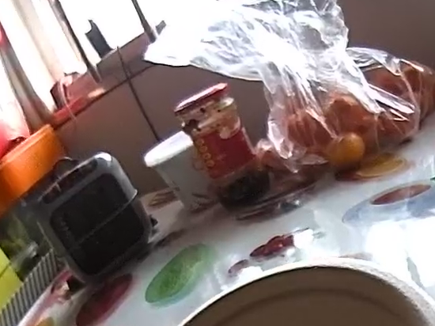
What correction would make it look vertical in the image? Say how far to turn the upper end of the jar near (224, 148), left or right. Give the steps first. Ends: upper (200, 91); lower (249, 205)
Result: turn it 23° right
